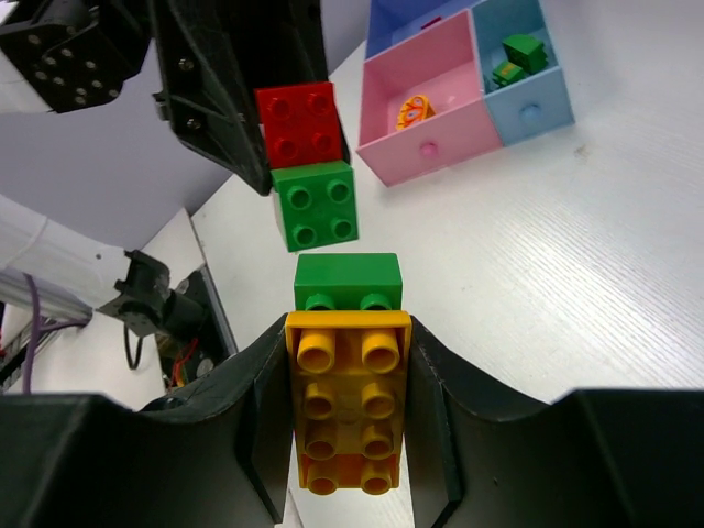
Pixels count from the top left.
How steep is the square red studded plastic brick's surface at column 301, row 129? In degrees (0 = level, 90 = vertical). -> 68°.
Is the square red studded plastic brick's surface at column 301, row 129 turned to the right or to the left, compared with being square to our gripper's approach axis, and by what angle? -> To the right by 16°.
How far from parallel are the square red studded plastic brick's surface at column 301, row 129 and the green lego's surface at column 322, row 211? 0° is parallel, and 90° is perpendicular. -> 1°.
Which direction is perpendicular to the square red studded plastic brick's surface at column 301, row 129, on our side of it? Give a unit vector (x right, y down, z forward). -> (0.24, 0.34, -0.91)
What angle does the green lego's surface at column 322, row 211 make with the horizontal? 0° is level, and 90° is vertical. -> 68°.
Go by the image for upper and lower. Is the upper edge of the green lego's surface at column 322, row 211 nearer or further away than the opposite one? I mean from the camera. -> Nearer.
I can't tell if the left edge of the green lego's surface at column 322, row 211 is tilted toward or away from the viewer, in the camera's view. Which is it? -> Toward the viewer.
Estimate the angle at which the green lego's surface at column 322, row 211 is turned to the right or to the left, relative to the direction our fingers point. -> To the right by 15°.
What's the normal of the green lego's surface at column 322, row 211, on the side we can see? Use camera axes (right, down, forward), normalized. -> (0.23, 0.35, -0.91)
